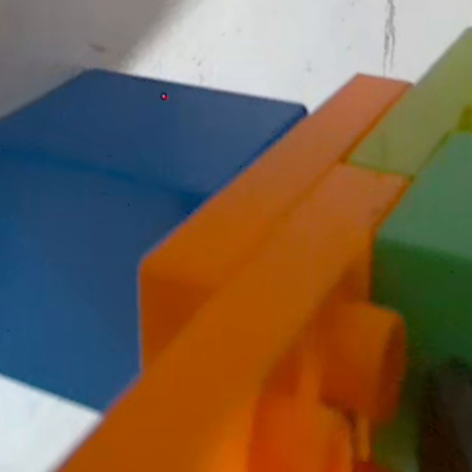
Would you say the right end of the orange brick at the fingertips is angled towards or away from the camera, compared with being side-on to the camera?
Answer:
Away.
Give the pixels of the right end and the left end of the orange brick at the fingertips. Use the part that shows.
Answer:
column 396, row 73 and column 122, row 329
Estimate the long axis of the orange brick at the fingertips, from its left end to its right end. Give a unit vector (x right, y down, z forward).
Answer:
(0.53, -0.45, 0.72)
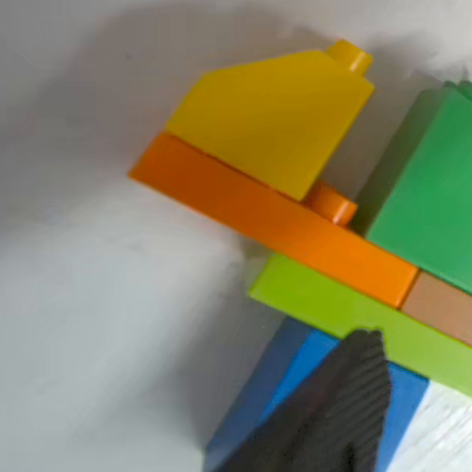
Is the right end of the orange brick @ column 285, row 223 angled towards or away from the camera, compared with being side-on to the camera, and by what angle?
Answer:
Away by 8 degrees.
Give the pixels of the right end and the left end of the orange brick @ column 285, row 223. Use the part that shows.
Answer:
column 409, row 289 and column 145, row 150
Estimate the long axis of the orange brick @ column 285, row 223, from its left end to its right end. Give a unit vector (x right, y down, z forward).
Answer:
(0.86, 0.51, 0.09)
